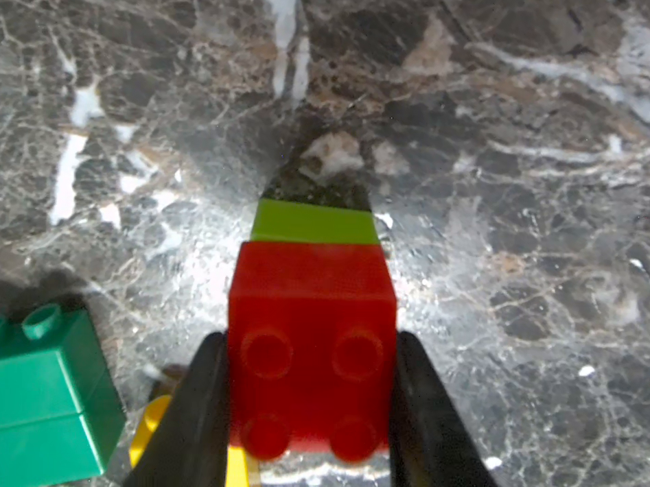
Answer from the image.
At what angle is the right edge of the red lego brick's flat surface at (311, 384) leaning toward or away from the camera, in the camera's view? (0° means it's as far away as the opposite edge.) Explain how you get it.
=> Normal (right, down, forward): [0.03, 0.30, -0.95]
Result: 0 degrees.
